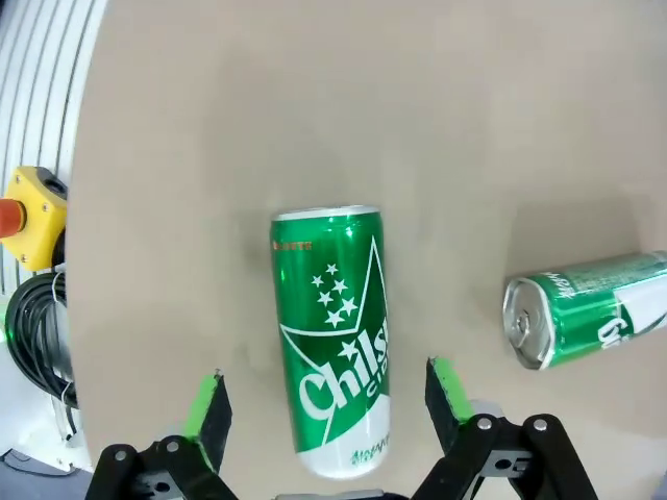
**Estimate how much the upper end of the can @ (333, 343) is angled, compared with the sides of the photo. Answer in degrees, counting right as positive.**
-5

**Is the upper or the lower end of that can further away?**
lower

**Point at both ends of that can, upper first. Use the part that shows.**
(321, 208) and (346, 478)

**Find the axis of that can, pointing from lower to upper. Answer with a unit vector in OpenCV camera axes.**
(-0.09, -0.99, -0.13)

